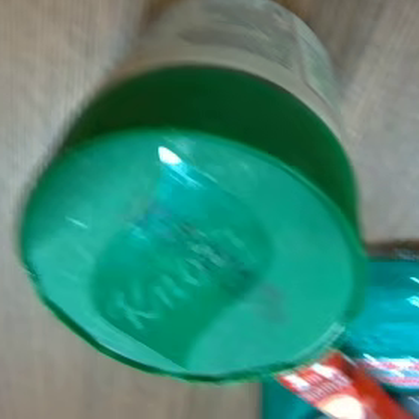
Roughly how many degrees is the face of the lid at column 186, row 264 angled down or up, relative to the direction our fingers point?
3 deg down
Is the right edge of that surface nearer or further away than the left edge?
nearer
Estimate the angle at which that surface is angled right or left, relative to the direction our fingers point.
8 deg left
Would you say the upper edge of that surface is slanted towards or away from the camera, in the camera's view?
towards the camera
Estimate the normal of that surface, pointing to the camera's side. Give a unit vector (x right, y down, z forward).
x=-0.11, y=0.57, z=-0.82
